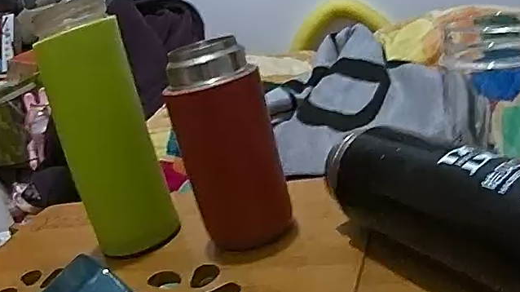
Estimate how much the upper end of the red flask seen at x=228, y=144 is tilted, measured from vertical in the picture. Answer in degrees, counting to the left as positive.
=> 15
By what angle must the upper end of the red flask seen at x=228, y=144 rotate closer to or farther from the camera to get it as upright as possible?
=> turn it 3 degrees closer to the camera
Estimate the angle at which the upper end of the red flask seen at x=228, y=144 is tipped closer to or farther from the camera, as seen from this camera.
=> 17 degrees closer
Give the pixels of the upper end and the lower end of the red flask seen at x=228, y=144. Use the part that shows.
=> x=202, y=41 and x=257, y=246
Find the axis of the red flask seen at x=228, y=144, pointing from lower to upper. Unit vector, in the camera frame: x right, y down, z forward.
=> x=-0.23, y=-0.92, z=-0.30
